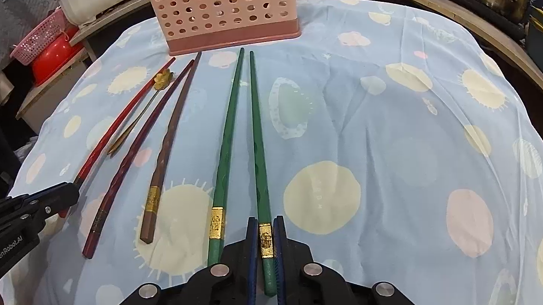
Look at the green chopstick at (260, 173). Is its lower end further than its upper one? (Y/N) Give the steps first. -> Ends: lower (271, 296); upper (251, 51)
Axis, upper to lower (right, down, forward): [0.09, 0.76, -0.64]
Result: N
